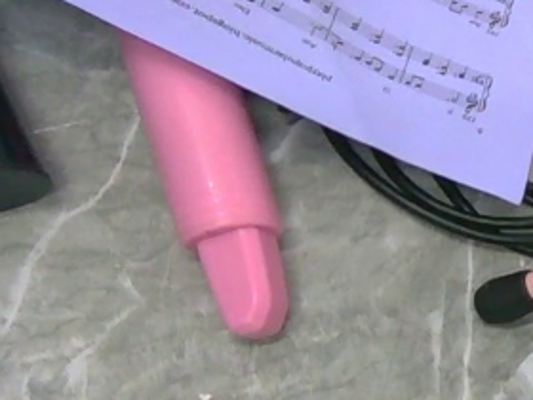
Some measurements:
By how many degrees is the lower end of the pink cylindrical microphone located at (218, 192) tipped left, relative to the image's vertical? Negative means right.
-19
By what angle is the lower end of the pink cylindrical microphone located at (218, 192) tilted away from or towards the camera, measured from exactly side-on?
18° towards
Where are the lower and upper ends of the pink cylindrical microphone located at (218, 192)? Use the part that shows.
(269, 337) and (162, 32)
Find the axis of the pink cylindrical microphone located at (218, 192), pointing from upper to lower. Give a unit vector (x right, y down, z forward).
[0.24, 0.93, -0.28]
